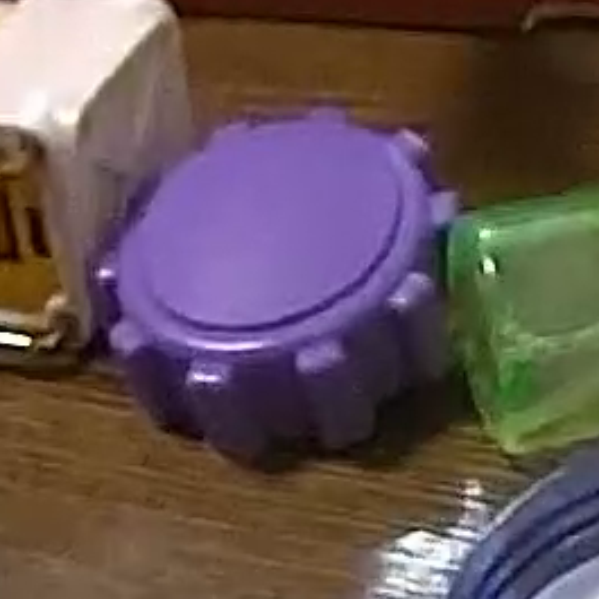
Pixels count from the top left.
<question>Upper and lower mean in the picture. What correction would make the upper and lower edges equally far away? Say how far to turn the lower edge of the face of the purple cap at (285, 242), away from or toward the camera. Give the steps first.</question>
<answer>Normal (right, down, forward): x=-0.24, y=-0.68, z=-0.70
Result: turn it away from the camera by 46 deg</answer>
